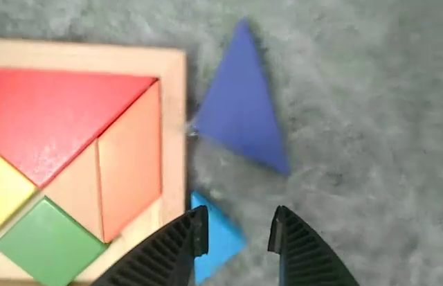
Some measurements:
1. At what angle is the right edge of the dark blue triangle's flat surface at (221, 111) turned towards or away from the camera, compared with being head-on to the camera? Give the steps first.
Normal (right, down, forward): x=0.04, y=0.21, z=-0.98
Result: Away by 2°
